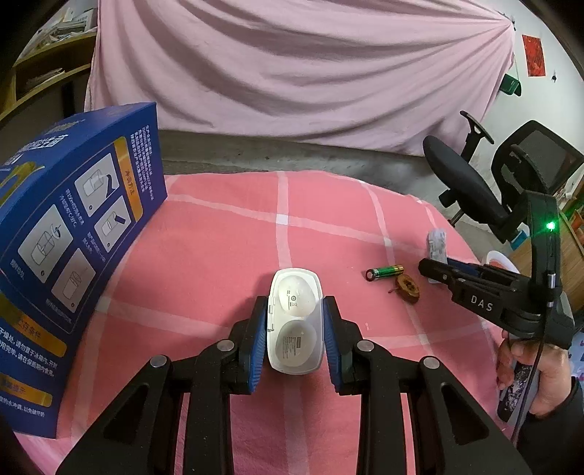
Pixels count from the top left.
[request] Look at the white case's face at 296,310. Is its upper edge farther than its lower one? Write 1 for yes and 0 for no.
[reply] 1
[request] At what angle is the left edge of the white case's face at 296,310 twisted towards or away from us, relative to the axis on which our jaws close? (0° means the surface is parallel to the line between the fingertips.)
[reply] 3° towards us
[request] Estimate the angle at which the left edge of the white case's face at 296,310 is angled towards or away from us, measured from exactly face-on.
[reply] 5° towards us
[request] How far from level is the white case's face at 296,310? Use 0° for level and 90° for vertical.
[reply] 16°
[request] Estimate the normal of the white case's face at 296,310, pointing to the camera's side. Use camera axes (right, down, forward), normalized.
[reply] [0.06, -0.58, -0.81]
